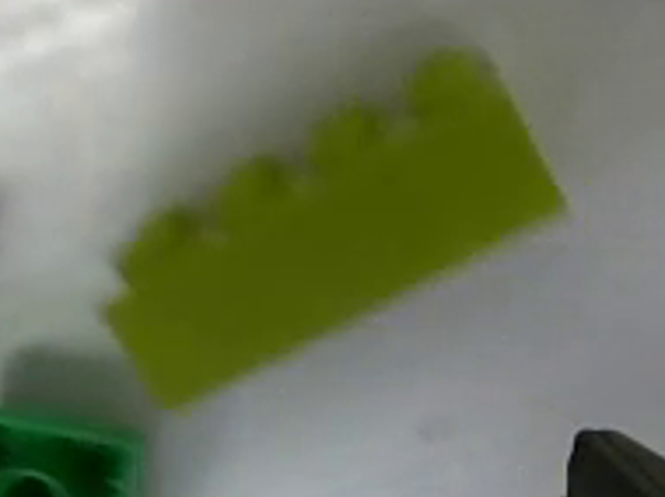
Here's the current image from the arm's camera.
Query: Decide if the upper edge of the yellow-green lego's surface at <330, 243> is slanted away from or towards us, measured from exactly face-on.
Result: towards
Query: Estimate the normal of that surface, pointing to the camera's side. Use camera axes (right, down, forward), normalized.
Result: x=-0.08, y=0.22, z=-0.97
